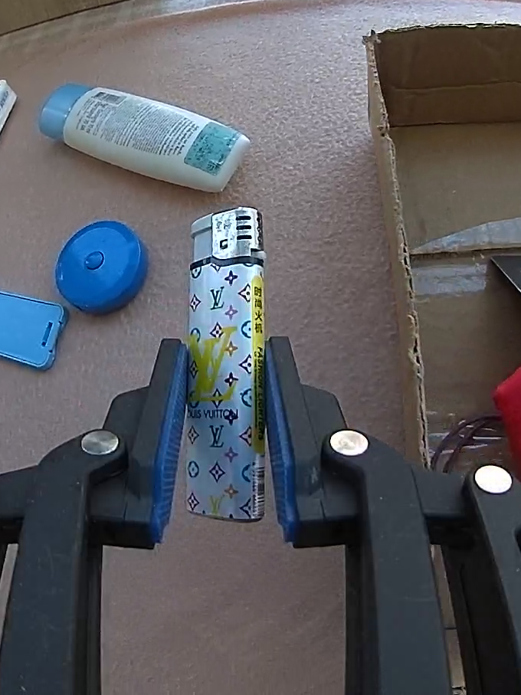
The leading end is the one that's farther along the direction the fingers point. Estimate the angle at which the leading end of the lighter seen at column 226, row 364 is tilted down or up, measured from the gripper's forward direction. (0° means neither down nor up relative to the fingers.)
Up by 56°

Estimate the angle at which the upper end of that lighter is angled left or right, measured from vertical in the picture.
Right by 1°

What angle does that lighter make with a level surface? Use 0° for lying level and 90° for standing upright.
11°

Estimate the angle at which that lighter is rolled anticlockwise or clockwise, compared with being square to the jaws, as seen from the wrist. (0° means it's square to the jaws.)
Clockwise by 1°

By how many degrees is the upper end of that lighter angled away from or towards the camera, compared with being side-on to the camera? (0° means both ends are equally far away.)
Away from the camera by 3°

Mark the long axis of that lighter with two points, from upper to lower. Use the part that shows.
column 229, row 206 and column 223, row 522

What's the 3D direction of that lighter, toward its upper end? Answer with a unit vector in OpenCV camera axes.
[0.00, -1.00, 0.09]

